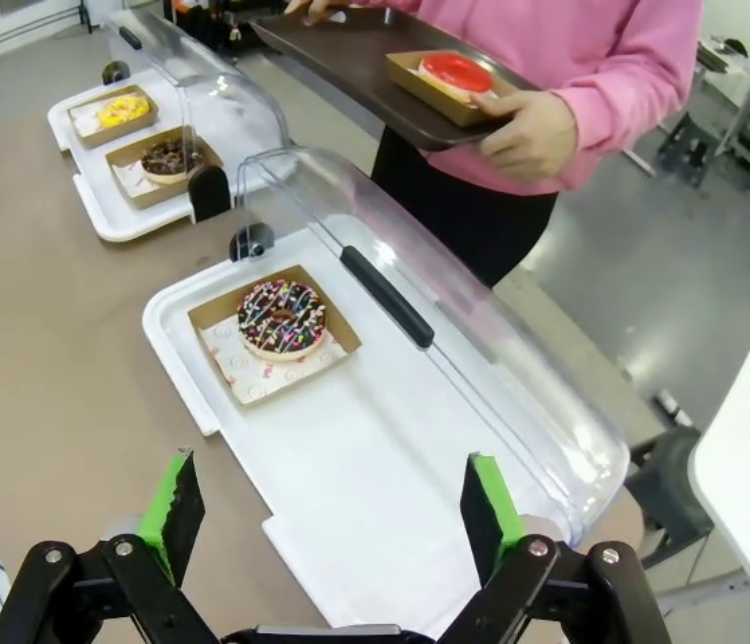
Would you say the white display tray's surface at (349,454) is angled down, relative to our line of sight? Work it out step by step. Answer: Normal (right, down, forward): (0.18, -0.58, -0.80)
Result: nope
